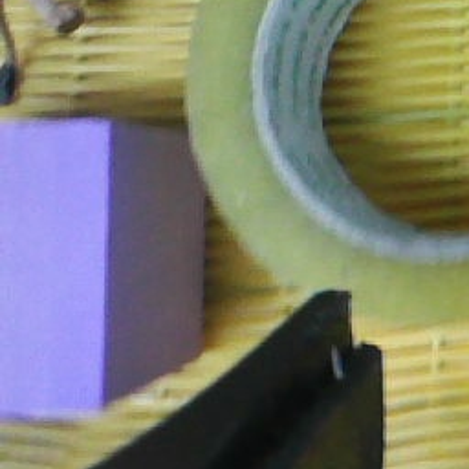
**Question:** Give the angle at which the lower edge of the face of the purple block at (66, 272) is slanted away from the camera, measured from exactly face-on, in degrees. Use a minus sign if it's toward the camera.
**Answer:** 3

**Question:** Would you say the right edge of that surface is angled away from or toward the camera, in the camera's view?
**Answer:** Toward

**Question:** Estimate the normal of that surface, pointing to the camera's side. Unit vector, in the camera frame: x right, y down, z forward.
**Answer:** [-0.14, 0.02, -0.99]

